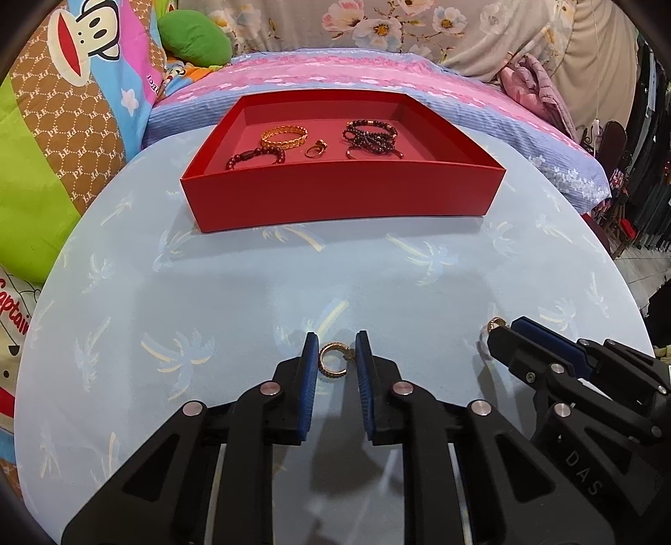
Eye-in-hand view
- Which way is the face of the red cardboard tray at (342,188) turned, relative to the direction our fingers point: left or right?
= right
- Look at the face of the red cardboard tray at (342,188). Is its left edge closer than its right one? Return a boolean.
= true
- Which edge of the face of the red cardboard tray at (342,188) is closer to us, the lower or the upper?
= the upper edge
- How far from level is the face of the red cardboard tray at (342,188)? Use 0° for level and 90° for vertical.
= 89 degrees
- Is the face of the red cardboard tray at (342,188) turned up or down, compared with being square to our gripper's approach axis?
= down
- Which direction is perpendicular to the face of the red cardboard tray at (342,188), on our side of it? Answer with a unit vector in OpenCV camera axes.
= x=0.13, y=0.80, z=-0.58
